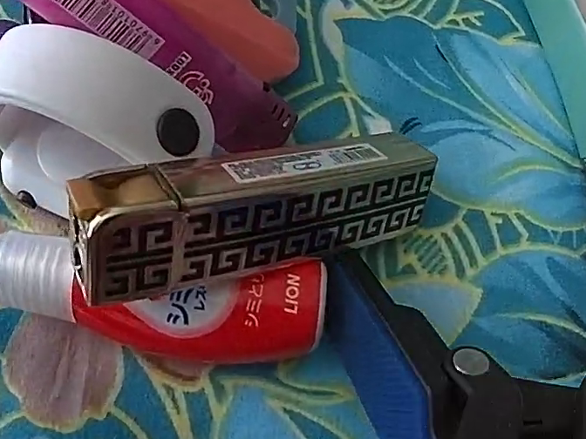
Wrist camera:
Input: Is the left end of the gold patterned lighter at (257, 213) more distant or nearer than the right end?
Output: nearer
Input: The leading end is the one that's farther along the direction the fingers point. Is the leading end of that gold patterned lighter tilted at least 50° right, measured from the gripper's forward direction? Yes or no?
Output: yes
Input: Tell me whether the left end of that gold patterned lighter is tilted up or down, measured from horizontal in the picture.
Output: down
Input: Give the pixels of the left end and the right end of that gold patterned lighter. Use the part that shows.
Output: (73, 246) and (438, 169)
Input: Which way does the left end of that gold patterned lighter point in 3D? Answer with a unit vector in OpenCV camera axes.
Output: (-0.84, 0.19, -0.50)
